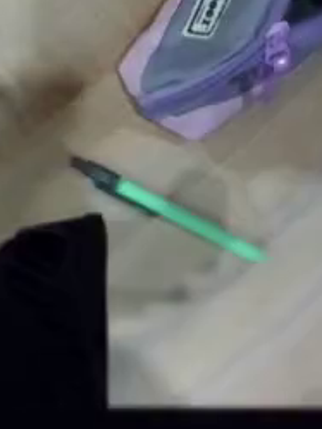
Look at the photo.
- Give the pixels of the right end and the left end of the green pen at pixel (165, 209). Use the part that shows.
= (264, 259) and (69, 160)
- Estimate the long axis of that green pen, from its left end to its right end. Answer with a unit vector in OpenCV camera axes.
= (0.83, 0.42, 0.37)
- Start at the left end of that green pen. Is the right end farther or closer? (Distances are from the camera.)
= Farther
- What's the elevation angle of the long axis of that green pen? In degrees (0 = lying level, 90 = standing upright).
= 2 deg
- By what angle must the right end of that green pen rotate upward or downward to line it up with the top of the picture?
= Turn it upward by 27 deg
